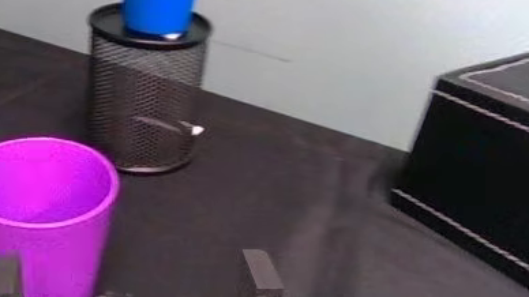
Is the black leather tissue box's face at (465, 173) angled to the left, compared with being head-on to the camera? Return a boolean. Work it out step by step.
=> Normal (right, down, forward): (-0.71, 0.26, -0.65)
Result: True
